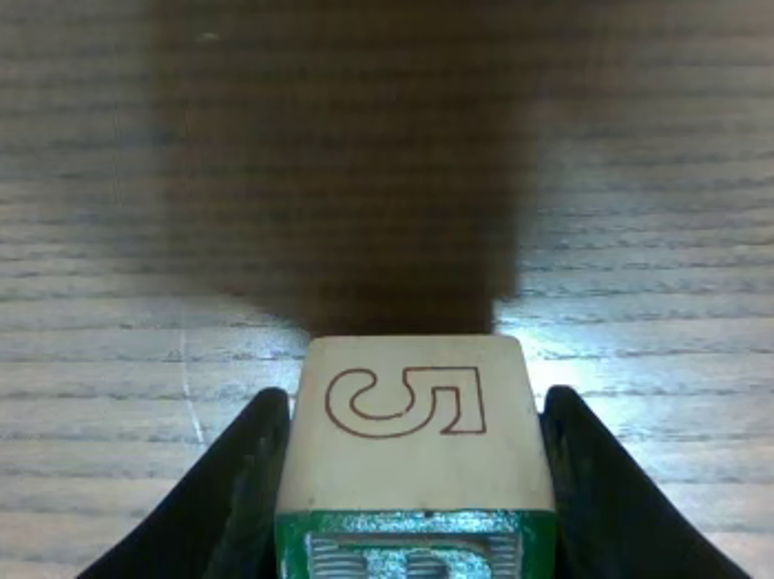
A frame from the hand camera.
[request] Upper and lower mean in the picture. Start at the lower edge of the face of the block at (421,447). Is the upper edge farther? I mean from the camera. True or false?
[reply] True.
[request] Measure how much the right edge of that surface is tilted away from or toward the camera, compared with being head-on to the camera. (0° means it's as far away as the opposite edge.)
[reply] Toward the camera by 5°.
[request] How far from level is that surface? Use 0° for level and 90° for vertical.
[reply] 82°.
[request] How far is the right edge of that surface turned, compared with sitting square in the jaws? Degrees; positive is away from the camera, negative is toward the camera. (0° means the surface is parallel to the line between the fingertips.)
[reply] -5
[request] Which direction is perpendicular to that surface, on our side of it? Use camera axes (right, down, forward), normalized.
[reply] [-0.09, -0.83, -0.54]
